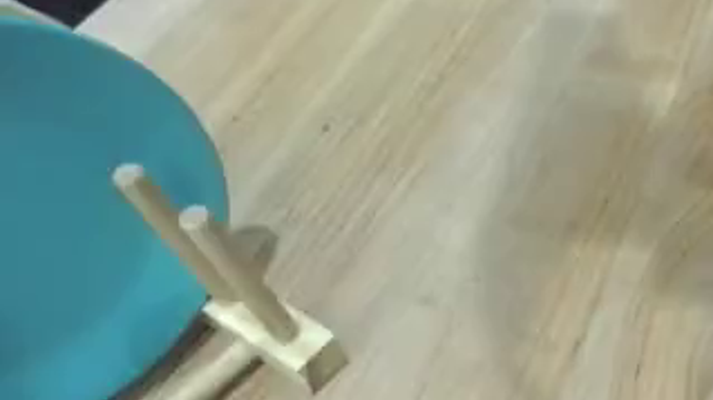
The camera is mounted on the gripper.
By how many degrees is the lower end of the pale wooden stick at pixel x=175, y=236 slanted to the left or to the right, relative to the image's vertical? right by 39°
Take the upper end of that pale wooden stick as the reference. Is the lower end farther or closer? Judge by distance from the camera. farther
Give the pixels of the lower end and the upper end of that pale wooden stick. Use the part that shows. x=227, y=300 and x=119, y=167
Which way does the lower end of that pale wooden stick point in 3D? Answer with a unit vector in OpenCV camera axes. (0.33, 0.69, 0.65)
